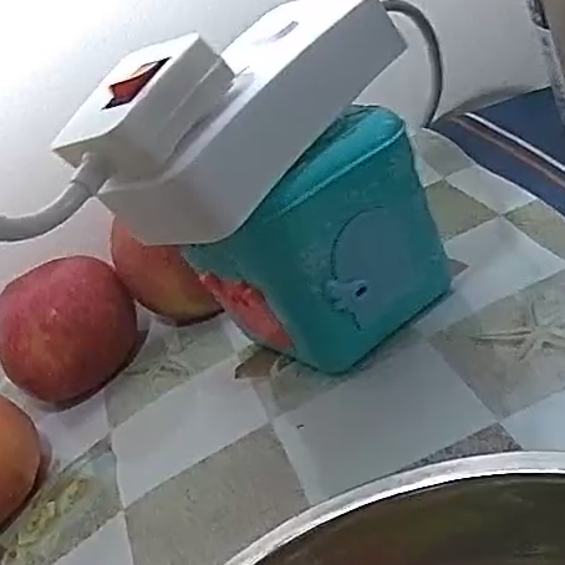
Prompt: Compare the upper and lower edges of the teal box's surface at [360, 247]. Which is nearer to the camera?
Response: upper

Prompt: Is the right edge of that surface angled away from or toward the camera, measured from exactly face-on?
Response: away

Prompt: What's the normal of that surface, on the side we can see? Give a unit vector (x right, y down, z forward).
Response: [0.58, 0.23, -0.78]

